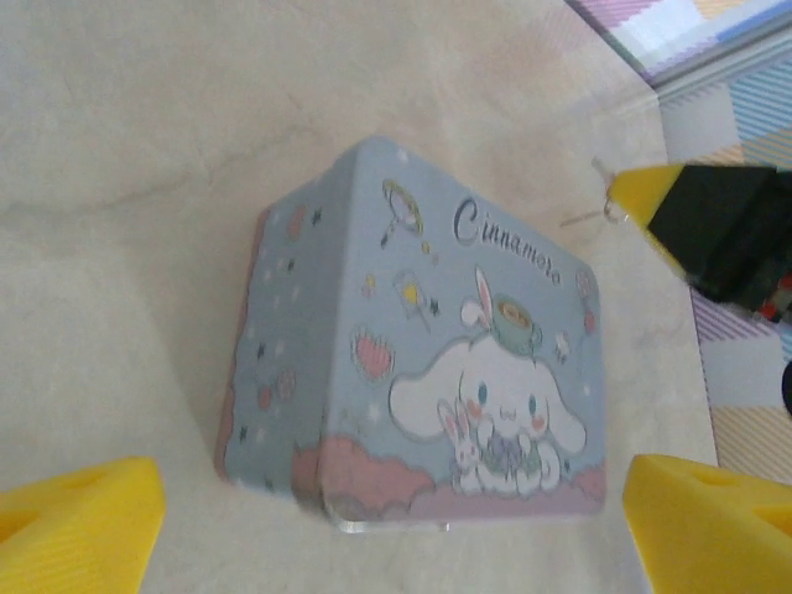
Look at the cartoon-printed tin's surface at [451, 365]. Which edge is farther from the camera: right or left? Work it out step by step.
Normal (right, down, forward): [0.68, -0.17, -0.71]
Result: Right.
